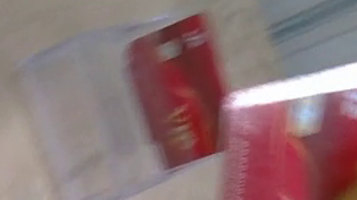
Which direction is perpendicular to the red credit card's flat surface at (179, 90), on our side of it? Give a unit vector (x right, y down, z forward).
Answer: (0.07, -0.07, -1.00)
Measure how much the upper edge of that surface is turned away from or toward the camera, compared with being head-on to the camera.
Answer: away by 5°
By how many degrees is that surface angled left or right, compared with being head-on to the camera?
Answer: right by 4°
